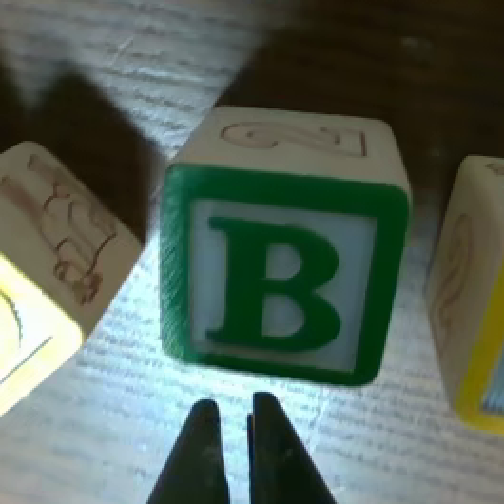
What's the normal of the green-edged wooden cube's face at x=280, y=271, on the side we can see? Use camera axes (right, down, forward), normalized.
[-0.10, 0.42, -0.90]
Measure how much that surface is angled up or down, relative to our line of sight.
26° down.
